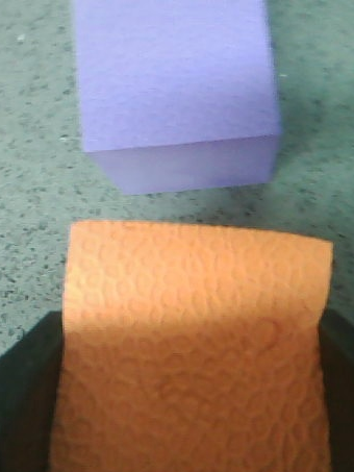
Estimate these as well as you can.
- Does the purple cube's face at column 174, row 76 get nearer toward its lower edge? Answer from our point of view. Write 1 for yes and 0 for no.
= 1
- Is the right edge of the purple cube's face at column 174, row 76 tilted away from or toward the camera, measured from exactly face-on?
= Toward.
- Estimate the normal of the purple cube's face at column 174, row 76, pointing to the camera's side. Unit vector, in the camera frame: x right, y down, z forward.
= x=-0.14, y=-0.15, z=-0.98
